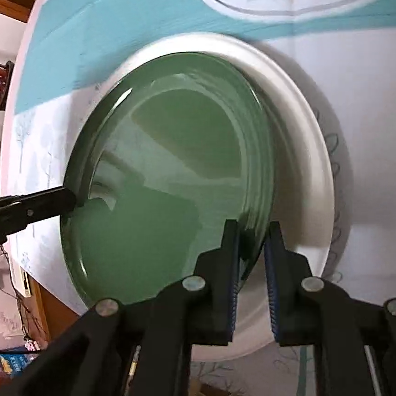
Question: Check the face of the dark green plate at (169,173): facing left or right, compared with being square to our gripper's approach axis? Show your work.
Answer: Normal (right, down, forward): [-0.58, -0.01, -0.82]
Fingers: [0.17, -0.40, 0.90]
Result: left

